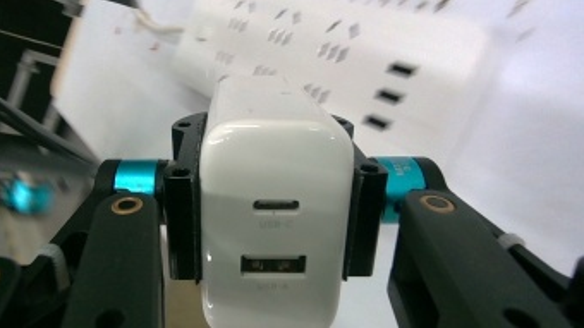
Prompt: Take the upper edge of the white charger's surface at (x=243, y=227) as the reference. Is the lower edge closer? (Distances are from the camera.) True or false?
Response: false

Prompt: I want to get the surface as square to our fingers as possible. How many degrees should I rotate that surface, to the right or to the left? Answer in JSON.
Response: {"turn": "right", "degrees": 1}

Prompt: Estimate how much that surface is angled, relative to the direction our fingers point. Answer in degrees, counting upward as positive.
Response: -2

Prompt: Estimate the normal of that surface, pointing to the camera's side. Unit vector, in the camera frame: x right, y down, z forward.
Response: (0.17, 0.43, -0.88)

